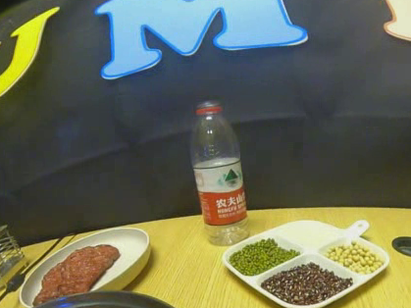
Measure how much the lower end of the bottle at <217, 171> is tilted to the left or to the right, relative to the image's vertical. 9° to the right
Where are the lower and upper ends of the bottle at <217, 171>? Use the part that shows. <230, 244> and <206, 101>
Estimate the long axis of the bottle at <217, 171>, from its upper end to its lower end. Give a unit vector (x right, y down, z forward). [0.15, 0.99, -0.02]
